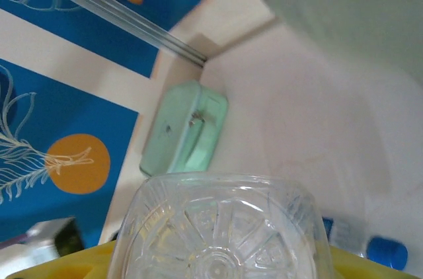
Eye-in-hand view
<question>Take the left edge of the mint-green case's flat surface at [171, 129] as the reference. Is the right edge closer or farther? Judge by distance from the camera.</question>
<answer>closer</answer>
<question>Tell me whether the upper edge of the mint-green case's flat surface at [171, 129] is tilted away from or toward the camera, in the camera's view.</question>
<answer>away</answer>
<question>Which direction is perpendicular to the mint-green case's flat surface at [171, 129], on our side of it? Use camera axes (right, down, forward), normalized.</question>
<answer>x=-0.80, y=-0.32, z=-0.51</answer>
